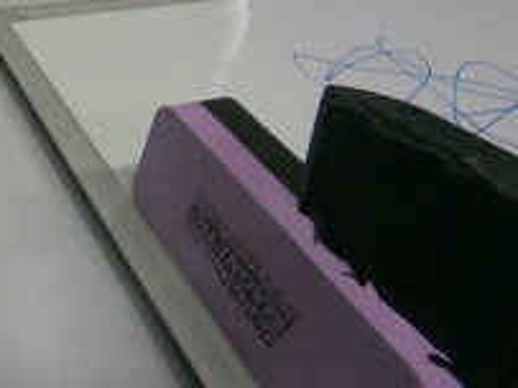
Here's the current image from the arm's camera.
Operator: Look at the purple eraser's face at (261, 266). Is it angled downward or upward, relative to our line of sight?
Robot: downward
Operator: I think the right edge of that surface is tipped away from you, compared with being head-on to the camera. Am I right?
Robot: no
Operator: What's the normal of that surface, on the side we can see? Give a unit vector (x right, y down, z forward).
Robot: (-0.71, 0.15, -0.69)
